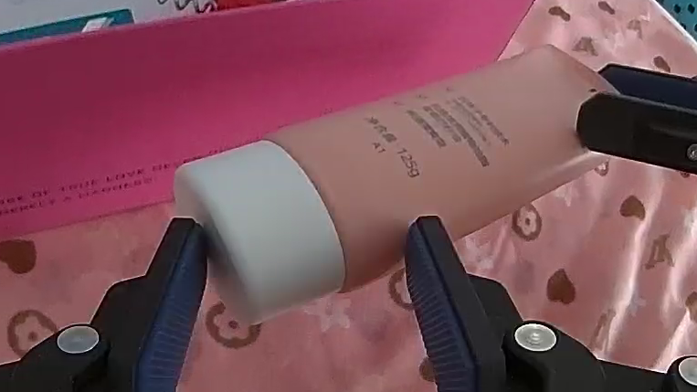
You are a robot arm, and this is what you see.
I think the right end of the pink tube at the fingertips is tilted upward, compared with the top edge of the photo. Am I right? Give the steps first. Ends: right 607,81; left 192,257
Result: Yes
